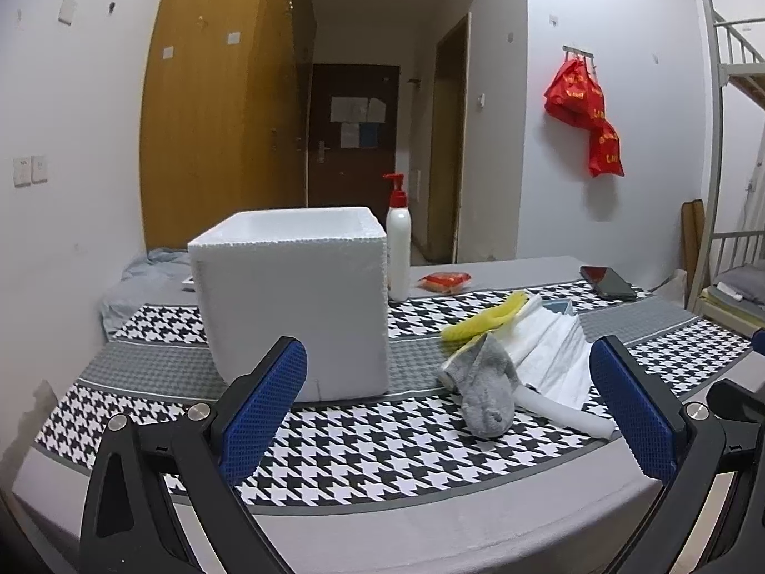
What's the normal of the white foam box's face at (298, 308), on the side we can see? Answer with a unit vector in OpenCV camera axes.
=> [0.16, 0.35, -0.92]
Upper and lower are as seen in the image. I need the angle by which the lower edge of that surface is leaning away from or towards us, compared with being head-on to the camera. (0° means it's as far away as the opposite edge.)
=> Away by 25°
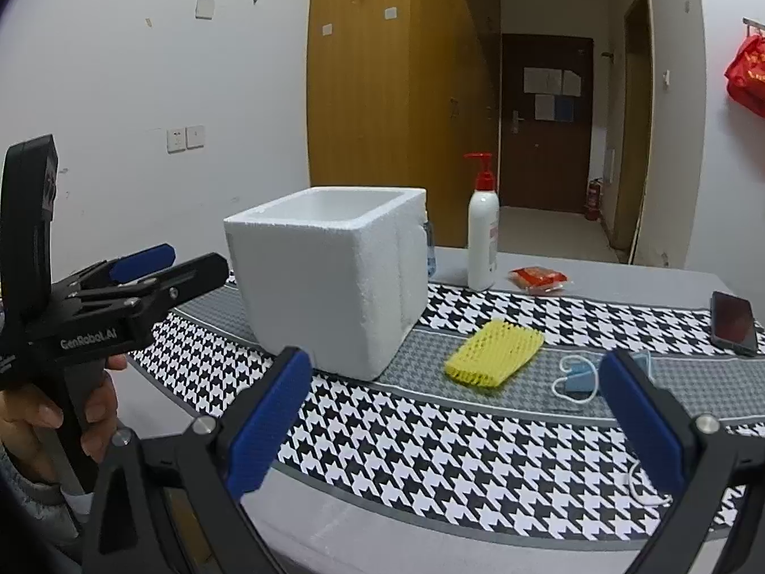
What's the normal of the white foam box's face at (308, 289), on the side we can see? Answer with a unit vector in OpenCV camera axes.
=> [-0.42, 0.43, -0.80]
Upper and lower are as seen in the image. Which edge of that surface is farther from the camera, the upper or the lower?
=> Lower
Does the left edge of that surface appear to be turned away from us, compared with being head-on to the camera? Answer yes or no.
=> Yes
